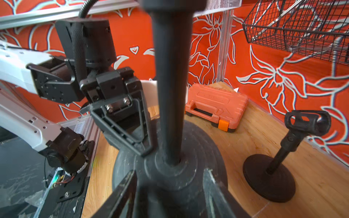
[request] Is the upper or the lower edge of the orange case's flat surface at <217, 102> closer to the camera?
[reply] The lower edge.
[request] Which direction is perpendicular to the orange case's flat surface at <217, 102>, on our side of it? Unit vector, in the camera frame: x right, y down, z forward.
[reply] [-0.12, -0.77, -0.62]
